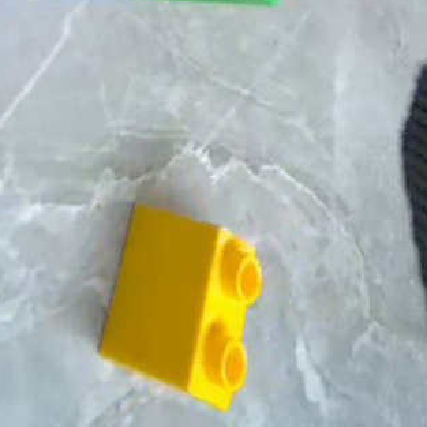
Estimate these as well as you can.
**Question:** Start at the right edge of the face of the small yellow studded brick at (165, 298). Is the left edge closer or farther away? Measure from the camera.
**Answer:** Farther away

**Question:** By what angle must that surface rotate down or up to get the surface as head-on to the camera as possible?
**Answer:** Turn it 17 deg down

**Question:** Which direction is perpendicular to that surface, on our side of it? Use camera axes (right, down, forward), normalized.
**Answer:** x=-0.56, y=-0.27, z=-0.78

